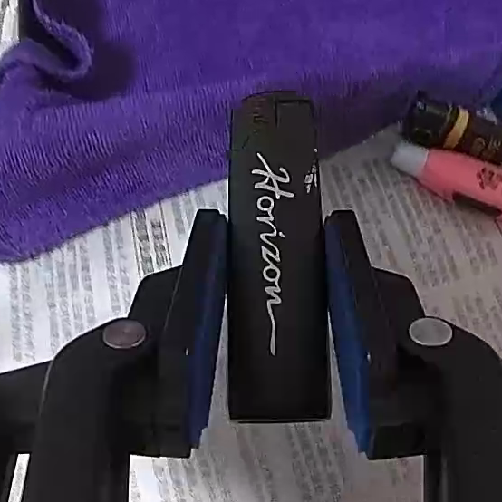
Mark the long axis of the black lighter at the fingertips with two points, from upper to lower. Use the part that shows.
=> (269, 93) and (282, 421)
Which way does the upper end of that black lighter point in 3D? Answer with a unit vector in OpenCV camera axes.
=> (-0.02, -0.98, 0.22)
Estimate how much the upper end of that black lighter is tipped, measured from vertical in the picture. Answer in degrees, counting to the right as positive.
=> -2
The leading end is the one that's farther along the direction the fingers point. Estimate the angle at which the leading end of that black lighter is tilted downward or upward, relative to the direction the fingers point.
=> upward by 45°
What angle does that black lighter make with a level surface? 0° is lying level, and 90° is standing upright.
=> 9°
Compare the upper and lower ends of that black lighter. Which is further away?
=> the upper end
